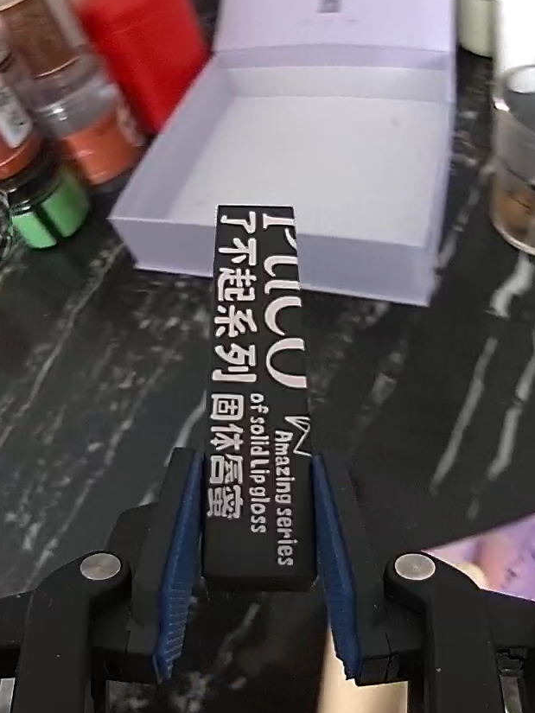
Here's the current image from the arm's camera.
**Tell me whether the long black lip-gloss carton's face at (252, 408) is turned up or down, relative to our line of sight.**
Up

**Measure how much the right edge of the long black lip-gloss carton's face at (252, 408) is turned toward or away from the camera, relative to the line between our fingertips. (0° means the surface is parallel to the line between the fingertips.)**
0 degrees

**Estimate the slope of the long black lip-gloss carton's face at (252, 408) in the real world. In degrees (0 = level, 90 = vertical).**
14 degrees

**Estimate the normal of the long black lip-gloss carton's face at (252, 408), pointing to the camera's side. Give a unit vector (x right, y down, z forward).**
(0.01, -0.54, -0.84)

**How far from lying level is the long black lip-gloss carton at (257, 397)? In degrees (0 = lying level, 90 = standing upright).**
4 degrees

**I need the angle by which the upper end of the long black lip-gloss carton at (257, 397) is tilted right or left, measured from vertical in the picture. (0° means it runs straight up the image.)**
Left by 1 degree

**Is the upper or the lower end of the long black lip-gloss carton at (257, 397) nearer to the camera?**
The lower end

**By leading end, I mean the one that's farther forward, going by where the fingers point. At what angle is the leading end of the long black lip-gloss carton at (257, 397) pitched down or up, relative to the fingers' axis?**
Up by 39 degrees

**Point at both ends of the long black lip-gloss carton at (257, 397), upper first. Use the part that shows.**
(254, 204) and (260, 590)

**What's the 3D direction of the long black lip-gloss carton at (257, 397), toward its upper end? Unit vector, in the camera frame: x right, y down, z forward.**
(-0.02, -0.84, 0.54)

